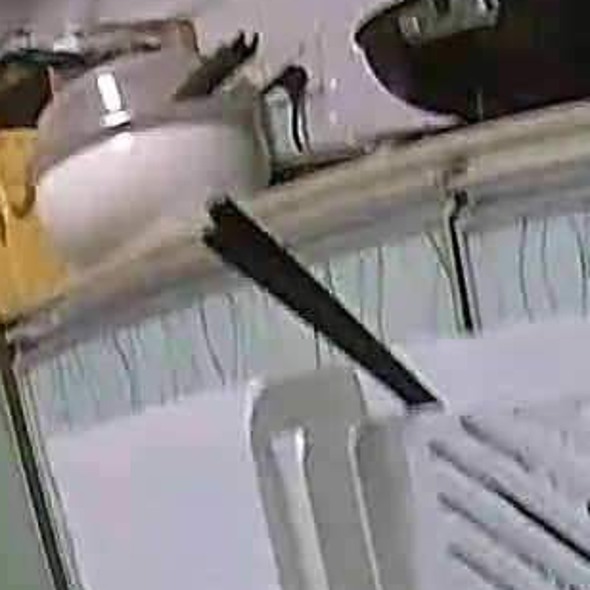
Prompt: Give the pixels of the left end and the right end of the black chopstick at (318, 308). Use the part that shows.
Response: (202, 212) and (431, 409)

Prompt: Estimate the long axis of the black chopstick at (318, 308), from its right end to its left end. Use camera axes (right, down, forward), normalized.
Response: x=-0.72, y=-0.68, z=-0.14

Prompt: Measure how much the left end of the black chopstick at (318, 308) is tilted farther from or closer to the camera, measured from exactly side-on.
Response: Closer by 9 deg

